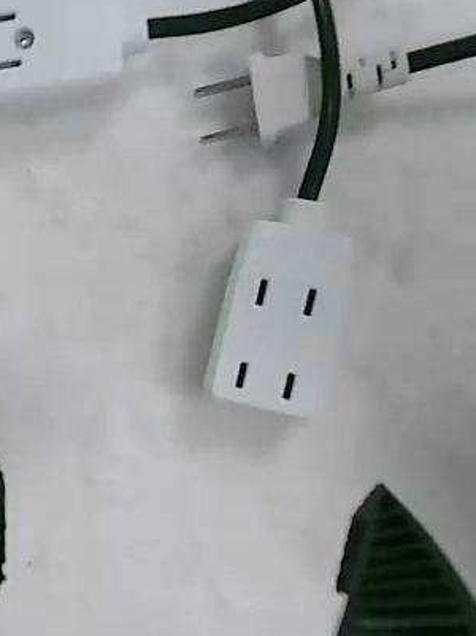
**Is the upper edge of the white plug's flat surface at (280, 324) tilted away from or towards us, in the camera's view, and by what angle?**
away from us by 1 degree

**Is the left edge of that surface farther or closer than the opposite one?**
closer

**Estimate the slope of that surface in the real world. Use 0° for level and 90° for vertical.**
2 degrees

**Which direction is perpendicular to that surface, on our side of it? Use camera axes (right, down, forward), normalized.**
x=0.09, y=-0.03, z=-1.00

